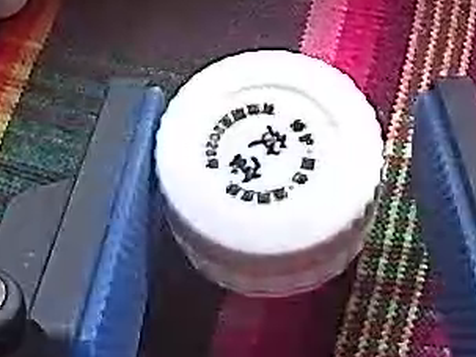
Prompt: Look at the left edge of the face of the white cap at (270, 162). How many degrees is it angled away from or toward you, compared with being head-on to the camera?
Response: 3 degrees away

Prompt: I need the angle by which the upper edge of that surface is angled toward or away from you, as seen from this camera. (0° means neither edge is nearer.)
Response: 18 degrees away

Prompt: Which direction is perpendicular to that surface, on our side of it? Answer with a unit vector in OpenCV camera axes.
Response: [-0.08, -0.29, -0.95]

